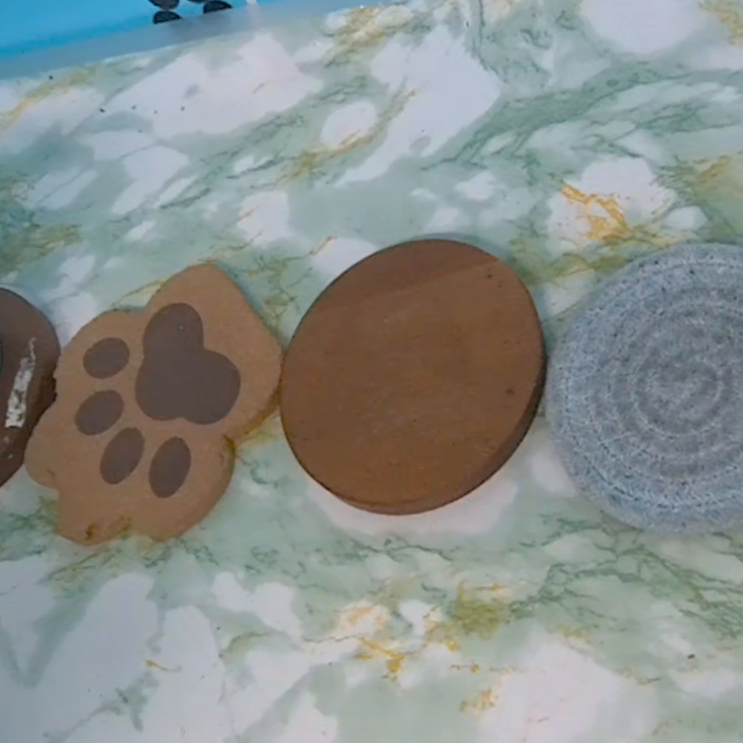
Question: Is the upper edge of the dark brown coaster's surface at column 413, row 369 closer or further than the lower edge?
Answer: further

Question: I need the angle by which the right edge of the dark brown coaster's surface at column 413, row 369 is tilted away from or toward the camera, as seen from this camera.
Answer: toward the camera by 22°

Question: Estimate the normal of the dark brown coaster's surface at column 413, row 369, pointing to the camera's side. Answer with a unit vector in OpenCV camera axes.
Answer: x=-0.38, y=-0.45, z=-0.81

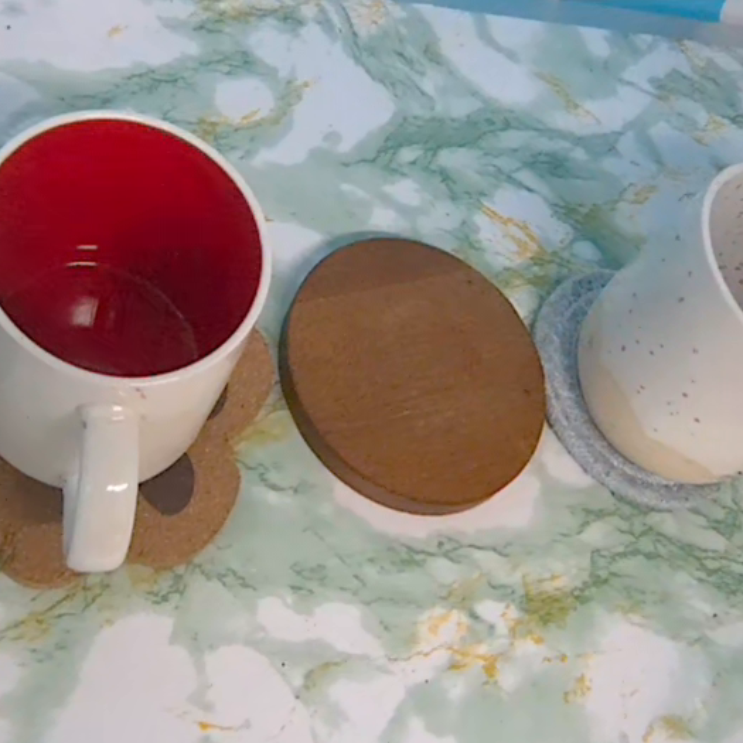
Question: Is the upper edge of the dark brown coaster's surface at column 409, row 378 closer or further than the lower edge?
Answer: further

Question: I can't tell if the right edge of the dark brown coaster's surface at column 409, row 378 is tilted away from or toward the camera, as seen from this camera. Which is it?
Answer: away from the camera

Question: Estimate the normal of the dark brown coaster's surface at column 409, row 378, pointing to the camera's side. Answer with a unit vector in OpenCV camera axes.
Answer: x=0.36, y=-0.45, z=-0.82

